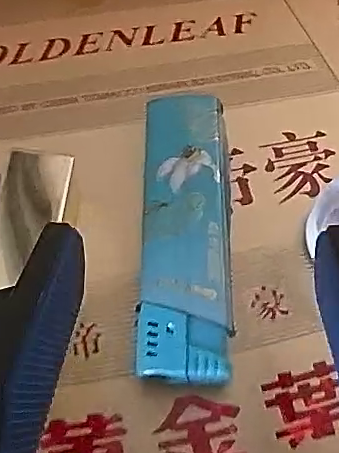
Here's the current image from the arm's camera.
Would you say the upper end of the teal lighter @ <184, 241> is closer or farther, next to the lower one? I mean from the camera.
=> farther
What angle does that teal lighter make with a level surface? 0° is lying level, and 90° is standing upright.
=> 4°
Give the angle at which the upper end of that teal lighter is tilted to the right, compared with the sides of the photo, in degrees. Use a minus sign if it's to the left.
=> 1
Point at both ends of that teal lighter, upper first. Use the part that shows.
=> <187, 94> and <183, 387>
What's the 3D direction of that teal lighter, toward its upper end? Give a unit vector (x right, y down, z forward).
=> [0.03, -0.89, 0.45]
